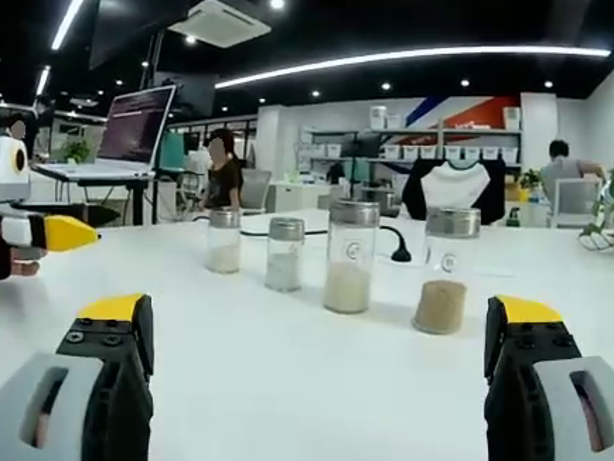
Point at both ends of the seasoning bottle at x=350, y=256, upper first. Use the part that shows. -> x=356, y=200 and x=344, y=312
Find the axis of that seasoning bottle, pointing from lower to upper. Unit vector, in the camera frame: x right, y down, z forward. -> x=0.07, y=-0.98, z=-0.18
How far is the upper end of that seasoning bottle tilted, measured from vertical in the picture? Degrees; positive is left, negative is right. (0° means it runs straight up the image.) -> -6
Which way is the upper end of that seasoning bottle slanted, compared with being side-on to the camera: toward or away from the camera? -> Toward the camera
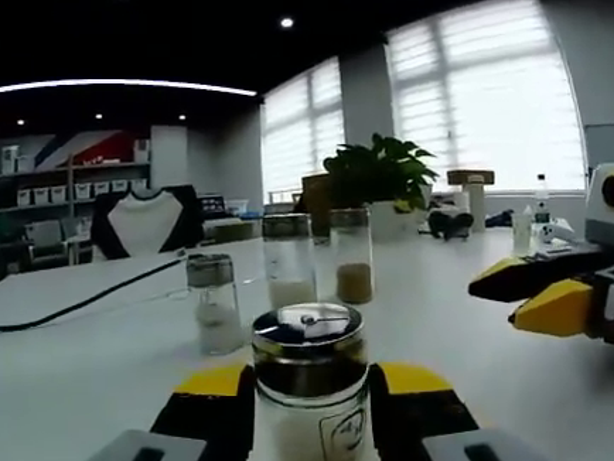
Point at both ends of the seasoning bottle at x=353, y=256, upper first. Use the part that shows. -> x=349, y=208 and x=356, y=303
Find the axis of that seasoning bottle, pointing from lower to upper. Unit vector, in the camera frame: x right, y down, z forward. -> x=-0.10, y=-0.99, z=-0.08
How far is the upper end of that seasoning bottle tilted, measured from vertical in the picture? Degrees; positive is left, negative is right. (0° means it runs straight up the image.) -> 4
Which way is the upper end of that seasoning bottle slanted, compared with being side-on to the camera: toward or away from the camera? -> Toward the camera
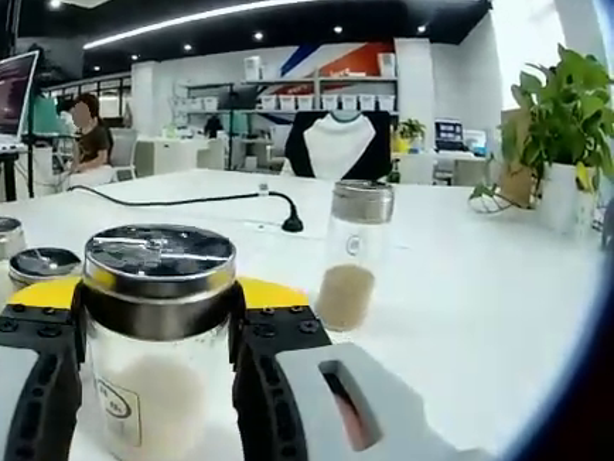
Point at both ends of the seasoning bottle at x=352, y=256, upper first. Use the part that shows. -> x=364, y=181 and x=331, y=329
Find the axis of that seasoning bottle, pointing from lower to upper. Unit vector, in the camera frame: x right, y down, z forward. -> x=0.11, y=-0.94, z=-0.31
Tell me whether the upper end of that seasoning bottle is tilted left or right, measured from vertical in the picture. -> Right
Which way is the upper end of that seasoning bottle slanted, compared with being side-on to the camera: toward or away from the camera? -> Toward the camera
